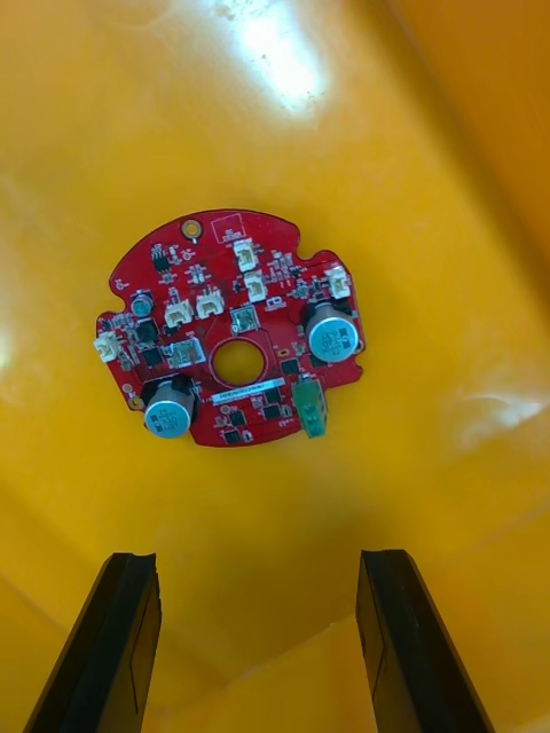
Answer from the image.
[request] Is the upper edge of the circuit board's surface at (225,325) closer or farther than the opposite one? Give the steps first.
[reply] Normal (right, down, forward): (0.01, 0.42, -0.91)
Result: Closer
